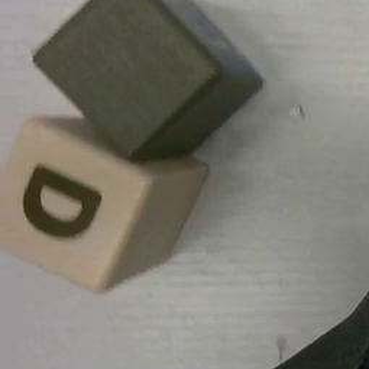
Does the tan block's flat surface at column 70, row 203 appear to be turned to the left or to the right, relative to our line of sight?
Left
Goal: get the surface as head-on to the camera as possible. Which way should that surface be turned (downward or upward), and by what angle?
Turn it 9° up
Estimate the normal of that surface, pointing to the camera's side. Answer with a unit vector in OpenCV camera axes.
x=-0.40, y=0.11, z=-0.91
